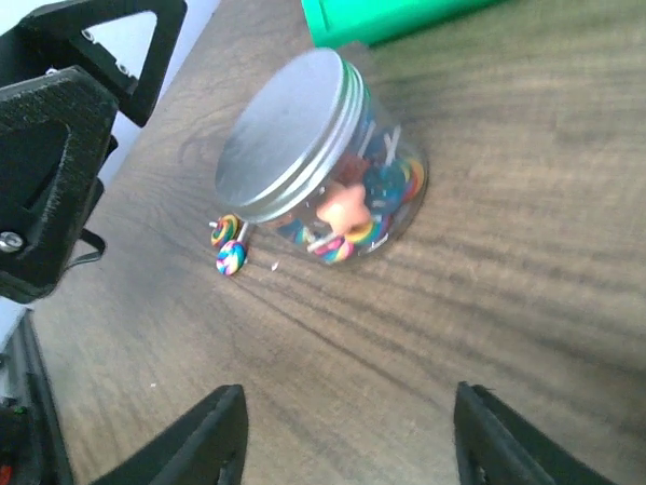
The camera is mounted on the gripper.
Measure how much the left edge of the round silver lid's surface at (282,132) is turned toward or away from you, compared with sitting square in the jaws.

away by 38 degrees

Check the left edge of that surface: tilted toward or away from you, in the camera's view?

away

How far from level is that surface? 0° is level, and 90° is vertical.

1 degree

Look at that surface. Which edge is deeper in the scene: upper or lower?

upper

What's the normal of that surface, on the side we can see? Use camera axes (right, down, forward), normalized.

[-0.66, -0.42, -0.62]

